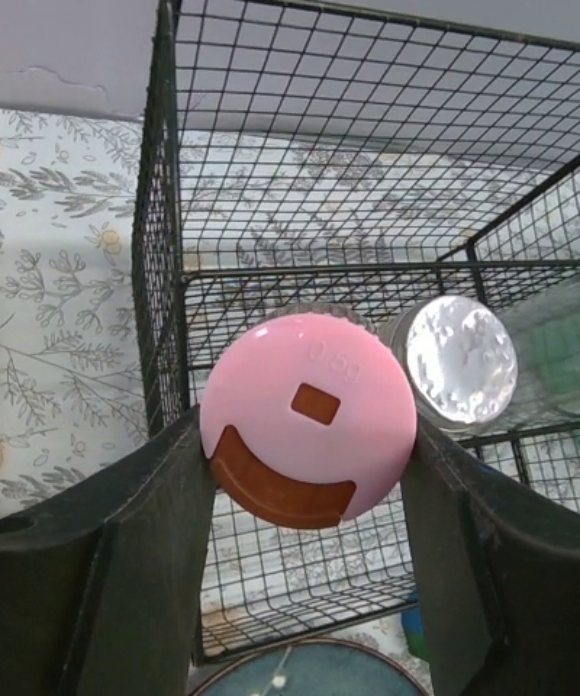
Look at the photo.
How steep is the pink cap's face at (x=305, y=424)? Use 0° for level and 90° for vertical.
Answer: 25 degrees.
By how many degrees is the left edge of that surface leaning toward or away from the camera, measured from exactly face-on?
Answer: 0 degrees.
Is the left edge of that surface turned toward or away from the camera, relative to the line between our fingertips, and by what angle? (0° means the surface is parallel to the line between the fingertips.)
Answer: Toward by 2 degrees.
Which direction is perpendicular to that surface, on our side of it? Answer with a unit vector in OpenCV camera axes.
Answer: x=-0.02, y=0.03, z=-1.00
